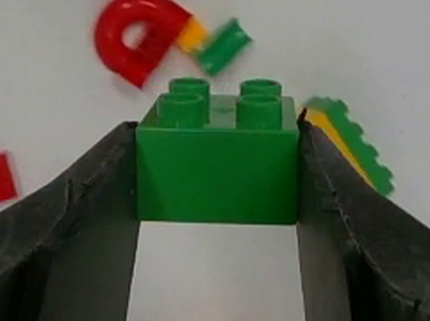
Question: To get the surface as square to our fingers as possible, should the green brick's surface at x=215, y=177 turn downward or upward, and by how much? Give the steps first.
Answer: Normal (right, down, forward): (-0.07, 0.38, -0.92)
Fingers: (0.03, -0.86, 0.52)
Result: Turn it 36 degrees downward.

